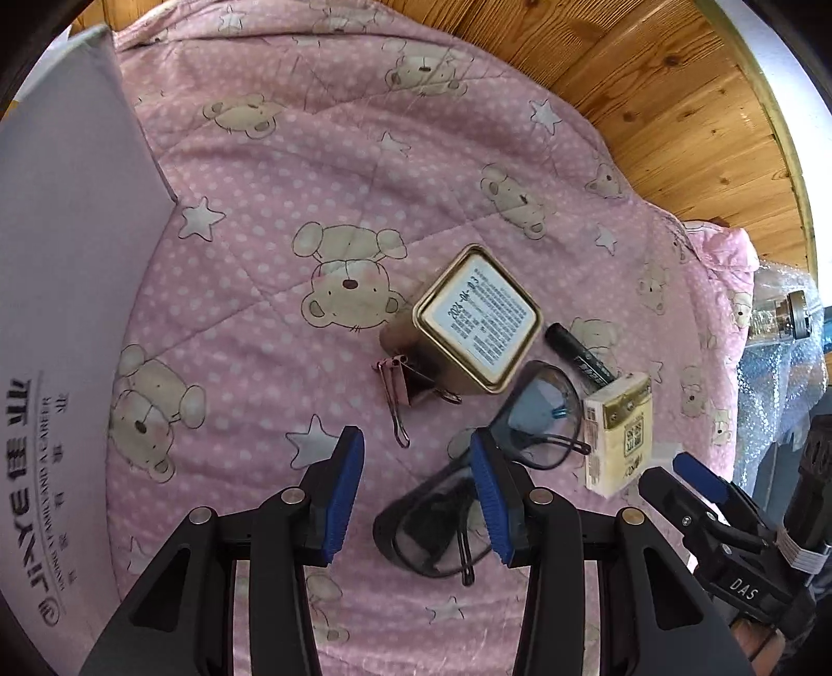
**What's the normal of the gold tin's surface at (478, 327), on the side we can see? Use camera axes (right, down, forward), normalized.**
[0.33, -0.15, -0.93]

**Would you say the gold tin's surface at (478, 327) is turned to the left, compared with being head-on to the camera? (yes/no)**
no

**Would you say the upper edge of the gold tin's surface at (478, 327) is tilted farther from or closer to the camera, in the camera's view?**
farther

